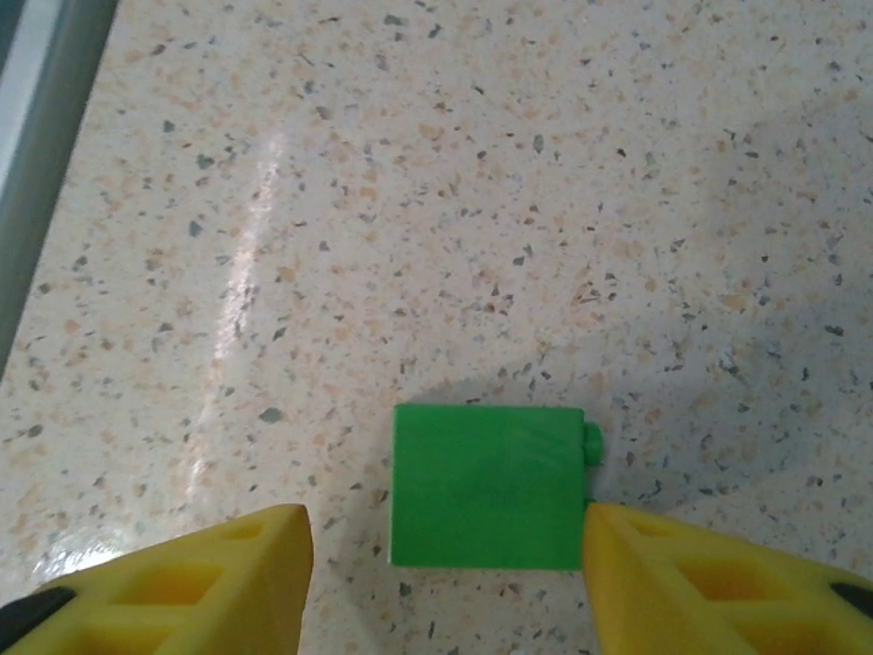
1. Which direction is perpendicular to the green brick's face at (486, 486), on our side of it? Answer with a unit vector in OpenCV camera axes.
x=0.00, y=-0.12, z=-0.99
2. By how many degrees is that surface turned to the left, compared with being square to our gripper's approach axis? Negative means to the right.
-1
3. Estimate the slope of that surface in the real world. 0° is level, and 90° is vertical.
0 degrees
